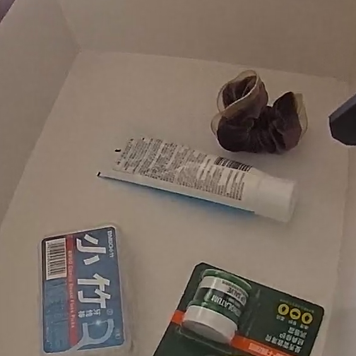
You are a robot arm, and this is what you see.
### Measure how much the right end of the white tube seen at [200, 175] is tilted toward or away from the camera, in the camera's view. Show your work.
Ends: right [295, 202]; left [103, 151]
Axis, left to right (right, down, forward): (0.86, 0.22, -0.46)
Result: 26 degrees toward

